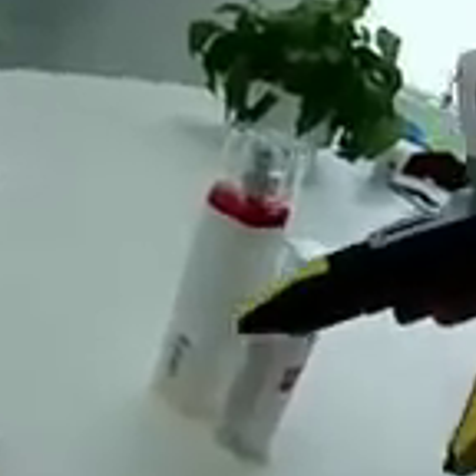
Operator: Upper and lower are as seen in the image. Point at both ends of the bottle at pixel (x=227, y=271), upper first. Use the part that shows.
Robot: (x=276, y=133) and (x=175, y=409)
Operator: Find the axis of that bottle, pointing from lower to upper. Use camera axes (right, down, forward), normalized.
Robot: x=0.34, y=-0.91, z=-0.23
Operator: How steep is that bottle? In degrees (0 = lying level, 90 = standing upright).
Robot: 85 deg
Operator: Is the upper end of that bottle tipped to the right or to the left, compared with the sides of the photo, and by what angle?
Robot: to the right by 20 deg
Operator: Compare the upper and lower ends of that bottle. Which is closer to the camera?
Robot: the upper end
